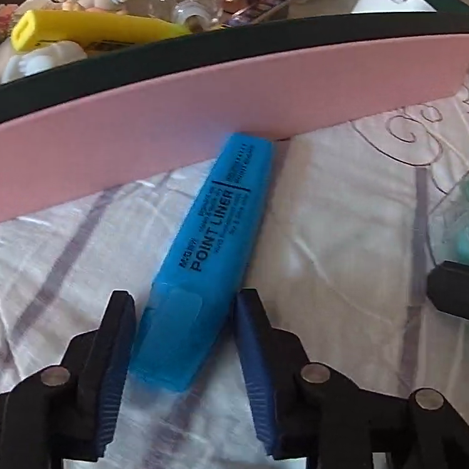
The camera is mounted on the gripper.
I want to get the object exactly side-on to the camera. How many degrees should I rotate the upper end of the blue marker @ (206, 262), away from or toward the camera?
turn it 31° toward the camera
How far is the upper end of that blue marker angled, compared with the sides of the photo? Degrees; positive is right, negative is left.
22
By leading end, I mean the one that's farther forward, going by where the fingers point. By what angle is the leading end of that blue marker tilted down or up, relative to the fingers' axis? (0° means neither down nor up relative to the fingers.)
39° up
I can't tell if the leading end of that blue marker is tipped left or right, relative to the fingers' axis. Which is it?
right
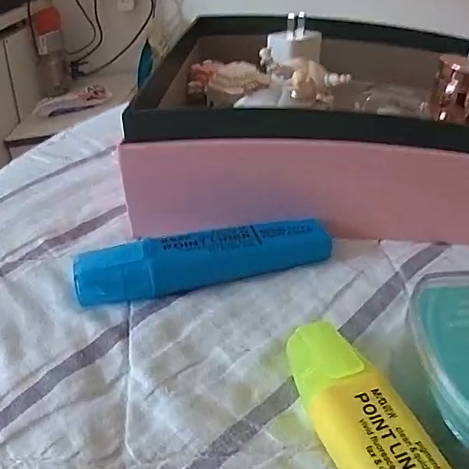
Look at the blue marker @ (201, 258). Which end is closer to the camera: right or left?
the left end
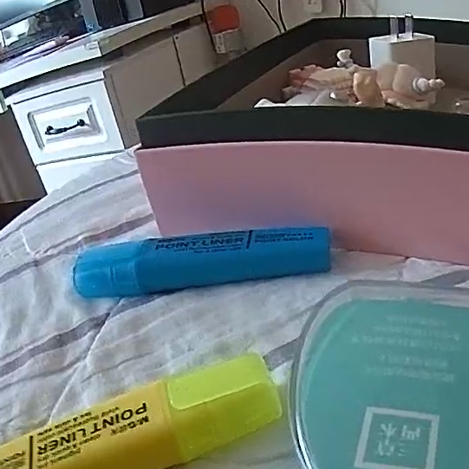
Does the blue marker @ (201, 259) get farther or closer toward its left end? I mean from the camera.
farther
